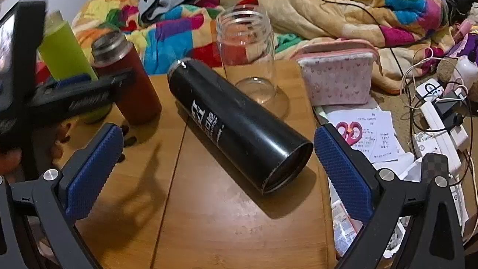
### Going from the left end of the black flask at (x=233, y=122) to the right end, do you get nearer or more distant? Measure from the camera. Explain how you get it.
Ends: right (x=294, y=179); left (x=174, y=62)
Axis, left to right (right, down, forward): (0.59, 0.60, -0.53)
Result: nearer

